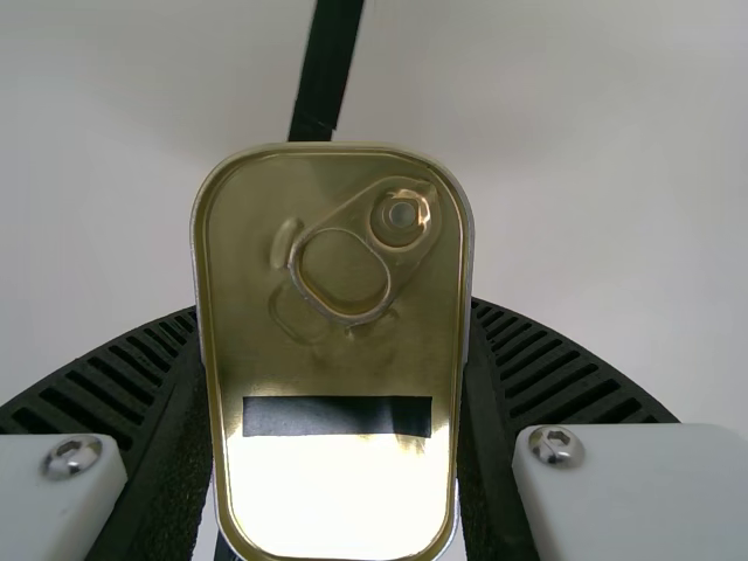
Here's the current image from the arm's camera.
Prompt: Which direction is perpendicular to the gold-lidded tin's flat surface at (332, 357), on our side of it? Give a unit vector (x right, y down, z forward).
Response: (0.02, 0.14, -0.99)

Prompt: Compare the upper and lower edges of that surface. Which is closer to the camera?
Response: the upper edge

